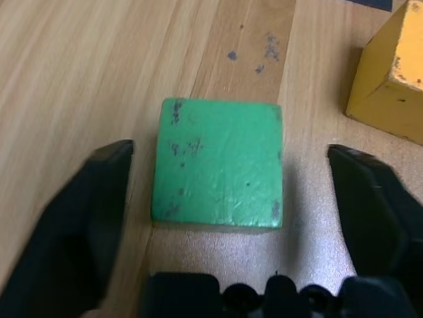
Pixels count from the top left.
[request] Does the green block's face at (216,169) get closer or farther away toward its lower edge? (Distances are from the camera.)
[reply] Closer.
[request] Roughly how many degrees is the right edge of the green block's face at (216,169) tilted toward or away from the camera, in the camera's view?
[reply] Away by 3°.
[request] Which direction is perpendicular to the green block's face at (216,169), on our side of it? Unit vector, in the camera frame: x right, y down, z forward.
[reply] (0.04, -0.27, -0.96)
